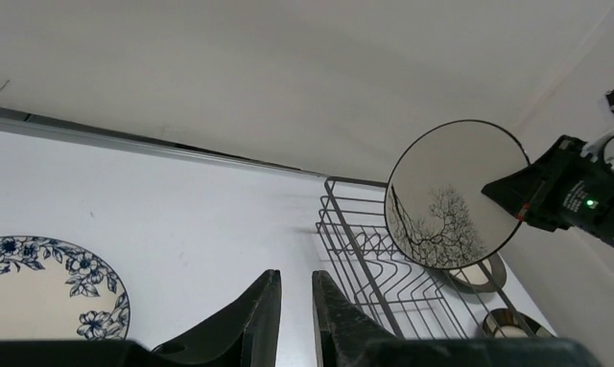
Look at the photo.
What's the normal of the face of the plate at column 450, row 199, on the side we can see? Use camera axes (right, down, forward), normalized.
(-0.69, -0.25, -0.68)
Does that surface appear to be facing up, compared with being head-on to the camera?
Yes
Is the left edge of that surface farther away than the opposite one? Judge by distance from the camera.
Yes
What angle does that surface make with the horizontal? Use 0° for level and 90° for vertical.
73°
